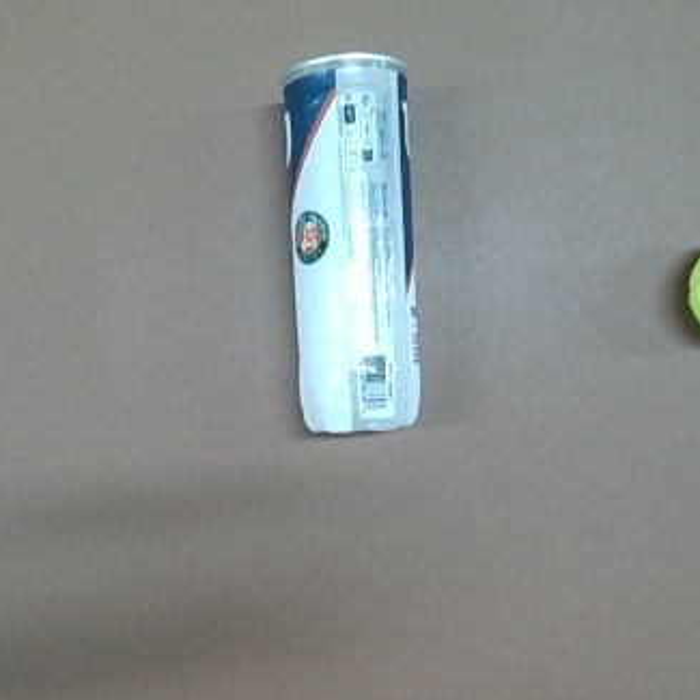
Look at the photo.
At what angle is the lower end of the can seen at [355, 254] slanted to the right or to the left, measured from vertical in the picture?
3° to the right
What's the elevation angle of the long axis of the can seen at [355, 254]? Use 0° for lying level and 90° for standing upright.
1°
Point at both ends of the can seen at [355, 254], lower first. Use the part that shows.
[365, 431] and [343, 54]
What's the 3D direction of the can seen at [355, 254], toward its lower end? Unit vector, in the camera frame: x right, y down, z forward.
[0.07, 1.00, 0.00]
